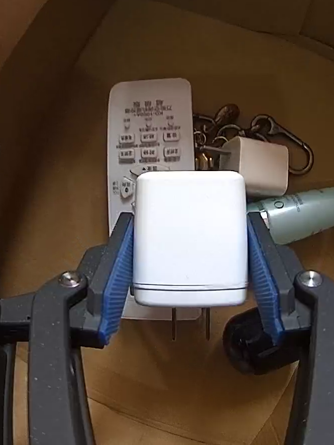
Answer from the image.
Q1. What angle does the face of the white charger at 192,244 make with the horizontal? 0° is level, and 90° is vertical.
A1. 7°.

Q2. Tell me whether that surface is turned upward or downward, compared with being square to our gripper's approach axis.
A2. Up.

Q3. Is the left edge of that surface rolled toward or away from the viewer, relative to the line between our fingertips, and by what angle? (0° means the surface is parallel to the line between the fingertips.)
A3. Away by 3°.

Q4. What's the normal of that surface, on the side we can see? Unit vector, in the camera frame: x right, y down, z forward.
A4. [-0.12, -0.15, -0.98]

